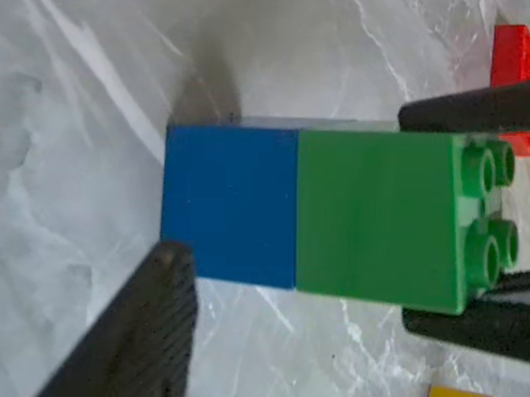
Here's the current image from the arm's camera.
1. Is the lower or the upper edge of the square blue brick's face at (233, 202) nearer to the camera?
the upper edge
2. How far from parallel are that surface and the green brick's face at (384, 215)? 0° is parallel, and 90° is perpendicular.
1°
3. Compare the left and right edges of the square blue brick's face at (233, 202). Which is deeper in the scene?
the left edge
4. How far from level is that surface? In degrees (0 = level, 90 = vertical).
89°
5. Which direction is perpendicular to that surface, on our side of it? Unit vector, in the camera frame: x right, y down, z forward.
(-0.58, 0.15, -0.80)
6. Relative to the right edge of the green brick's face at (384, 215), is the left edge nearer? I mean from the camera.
no
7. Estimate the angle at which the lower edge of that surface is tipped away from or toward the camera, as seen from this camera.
away from the camera by 11°
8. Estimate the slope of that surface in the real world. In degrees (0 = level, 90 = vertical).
89°
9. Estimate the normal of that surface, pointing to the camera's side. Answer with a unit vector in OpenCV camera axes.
(-0.58, 0.13, -0.80)
